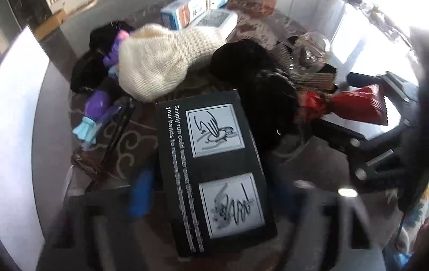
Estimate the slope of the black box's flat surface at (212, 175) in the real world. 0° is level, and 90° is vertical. 1 deg
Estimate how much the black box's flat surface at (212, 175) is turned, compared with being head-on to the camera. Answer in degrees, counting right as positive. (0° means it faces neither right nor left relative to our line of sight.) 0
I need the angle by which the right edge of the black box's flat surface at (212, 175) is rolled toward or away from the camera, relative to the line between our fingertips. toward by 2 deg
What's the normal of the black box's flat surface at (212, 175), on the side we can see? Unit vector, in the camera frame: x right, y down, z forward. [0.01, -0.37, -0.93]
